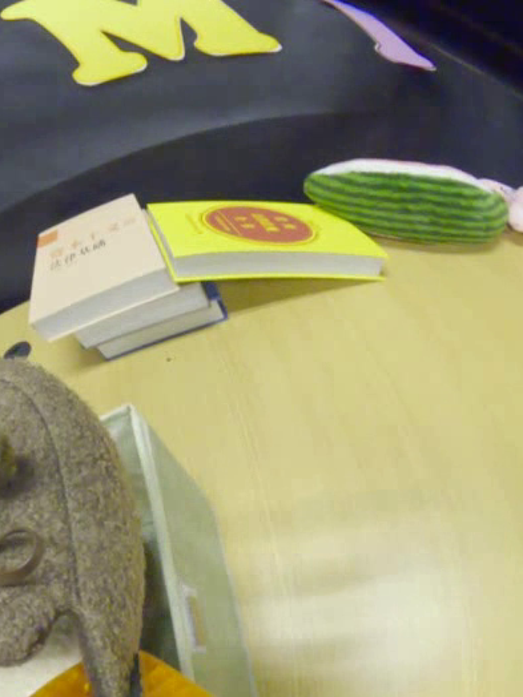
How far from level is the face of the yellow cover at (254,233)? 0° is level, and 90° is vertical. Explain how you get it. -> Normal (right, down, forward): [0.14, -0.73, -0.67]
Up: [-0.20, -0.61, -0.76]
Result: 21 deg.
